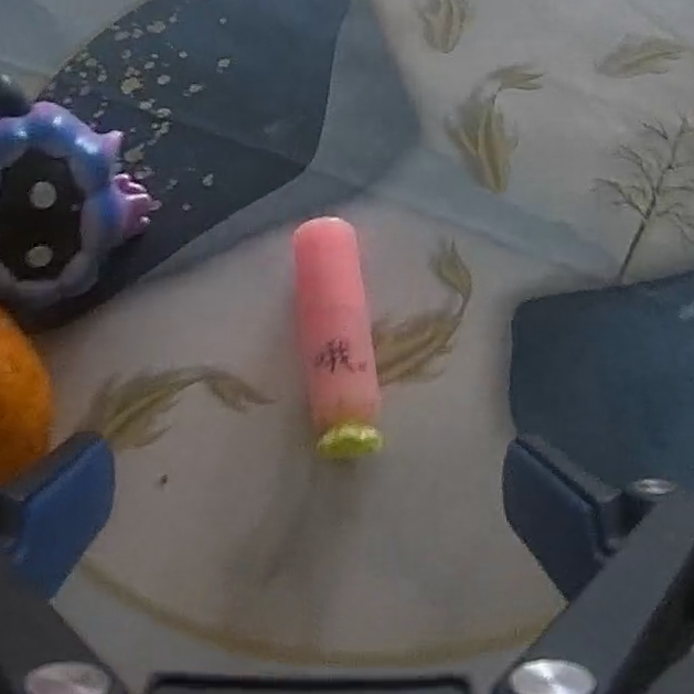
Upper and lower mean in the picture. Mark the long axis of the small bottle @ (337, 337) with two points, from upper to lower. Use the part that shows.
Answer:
(319, 217) and (353, 457)
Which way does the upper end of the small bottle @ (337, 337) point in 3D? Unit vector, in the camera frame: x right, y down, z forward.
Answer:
(-0.13, -0.91, 0.40)
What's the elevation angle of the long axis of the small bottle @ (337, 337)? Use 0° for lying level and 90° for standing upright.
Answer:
2 degrees.
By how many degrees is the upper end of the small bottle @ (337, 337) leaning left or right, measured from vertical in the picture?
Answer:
Left by 8 degrees.
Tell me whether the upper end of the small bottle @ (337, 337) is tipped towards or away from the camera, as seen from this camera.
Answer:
Away.
